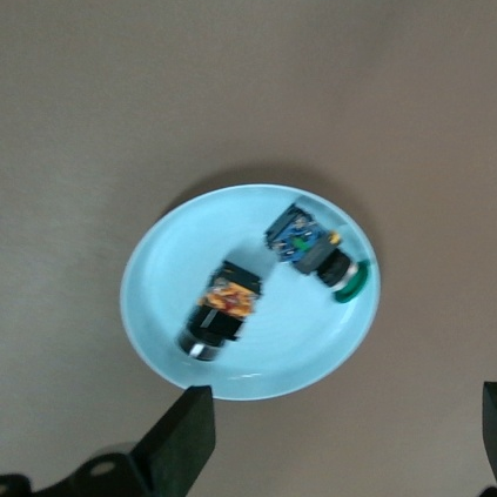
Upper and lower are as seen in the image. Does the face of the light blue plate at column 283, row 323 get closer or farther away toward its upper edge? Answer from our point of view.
Closer.
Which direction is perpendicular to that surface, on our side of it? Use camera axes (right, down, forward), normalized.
(0.03, 0.43, -0.90)
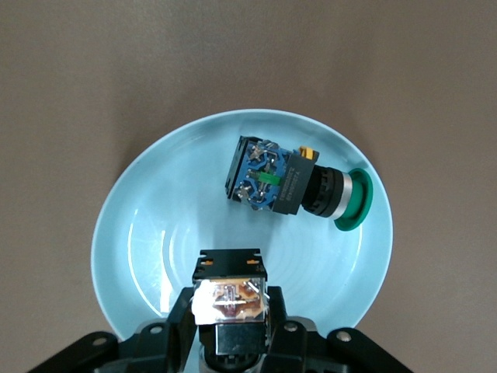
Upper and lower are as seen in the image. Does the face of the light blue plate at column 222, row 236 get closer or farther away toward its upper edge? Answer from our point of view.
Closer.
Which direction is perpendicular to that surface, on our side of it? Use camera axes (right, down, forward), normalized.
(0.17, 0.31, -0.94)
